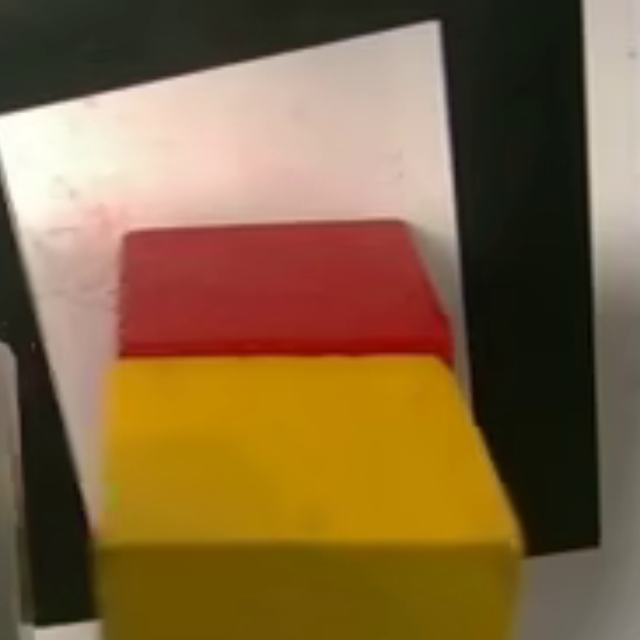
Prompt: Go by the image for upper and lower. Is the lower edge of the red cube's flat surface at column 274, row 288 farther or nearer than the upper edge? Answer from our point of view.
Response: Nearer

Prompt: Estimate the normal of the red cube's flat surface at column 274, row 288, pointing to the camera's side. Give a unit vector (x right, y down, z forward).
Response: [0.01, -0.92, -0.39]

